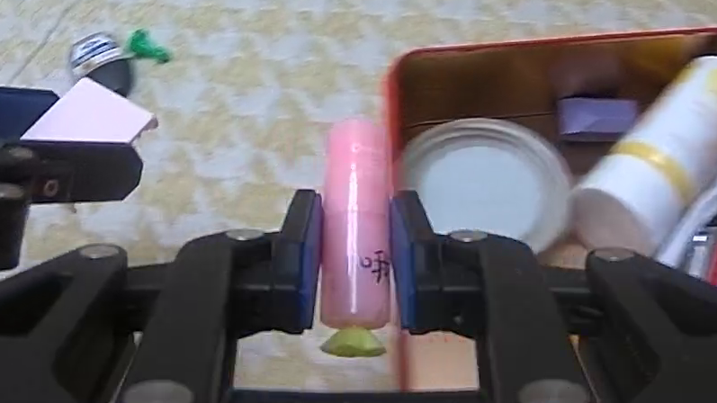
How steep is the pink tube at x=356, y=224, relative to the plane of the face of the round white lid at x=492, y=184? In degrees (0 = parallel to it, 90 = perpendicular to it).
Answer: 6 degrees.
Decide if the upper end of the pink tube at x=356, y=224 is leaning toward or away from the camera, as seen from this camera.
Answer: Away from the camera.
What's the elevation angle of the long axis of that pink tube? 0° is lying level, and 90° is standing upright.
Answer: 5 degrees.
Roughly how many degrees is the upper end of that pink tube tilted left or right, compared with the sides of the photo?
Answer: 2 degrees right.
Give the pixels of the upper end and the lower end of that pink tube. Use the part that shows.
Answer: x=360, y=118 and x=352, y=329
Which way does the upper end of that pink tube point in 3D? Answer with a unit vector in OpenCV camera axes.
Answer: [0.03, -0.79, 0.61]
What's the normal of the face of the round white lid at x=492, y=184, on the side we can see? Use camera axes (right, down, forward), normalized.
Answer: [-0.06, -0.53, -0.84]
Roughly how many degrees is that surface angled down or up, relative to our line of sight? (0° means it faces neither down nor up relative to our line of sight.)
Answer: 34 degrees up.
